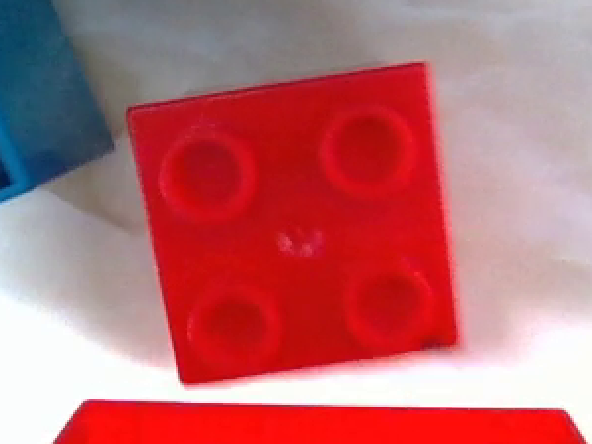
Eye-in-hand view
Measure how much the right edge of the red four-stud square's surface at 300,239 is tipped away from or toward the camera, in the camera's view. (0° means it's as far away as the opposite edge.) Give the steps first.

Normal (right, down, forward): [-0.02, 0.16, -0.99]
Result: Toward the camera by 1°.

